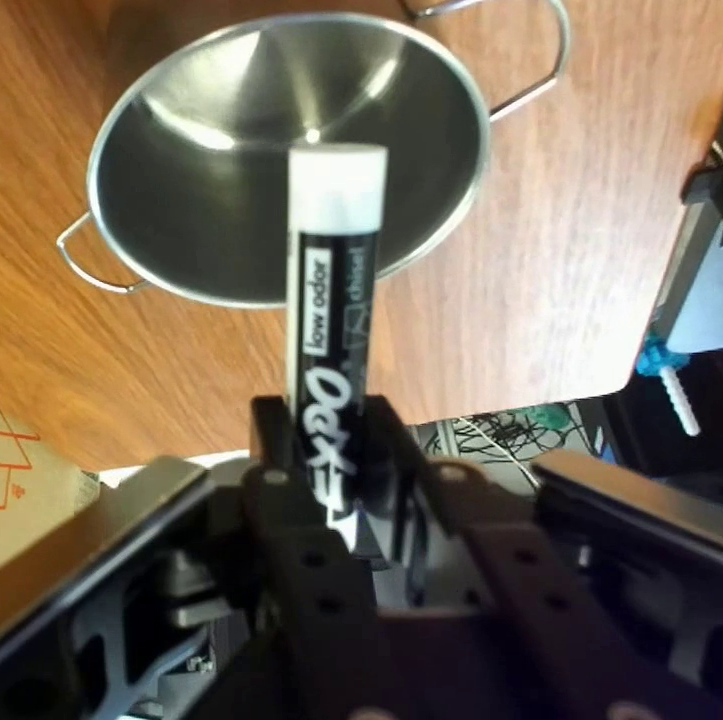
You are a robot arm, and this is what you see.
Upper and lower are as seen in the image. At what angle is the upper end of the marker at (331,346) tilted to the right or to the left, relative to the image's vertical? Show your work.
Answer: Ends: upper (332,144); lower (331,546)
Result: 0 degrees
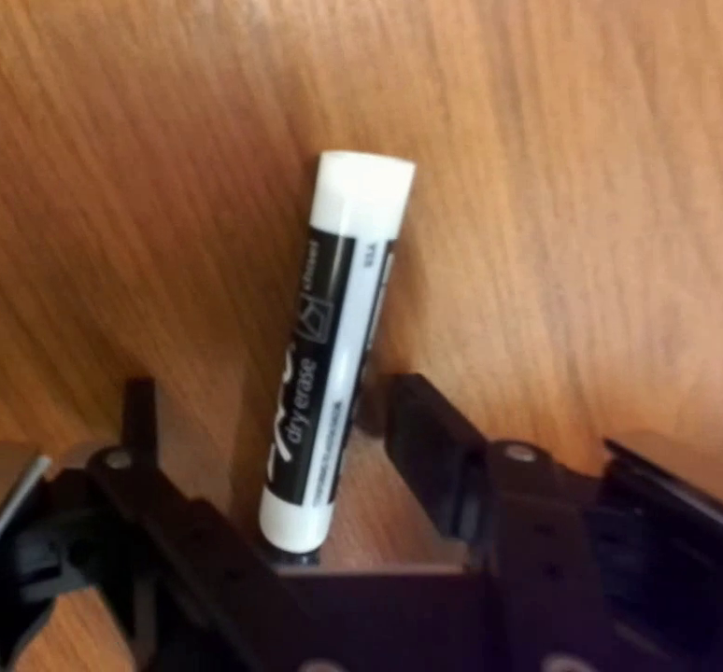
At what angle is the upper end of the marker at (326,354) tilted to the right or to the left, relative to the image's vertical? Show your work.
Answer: Ends: upper (368,153); lower (285,552)
Result: 12 degrees right
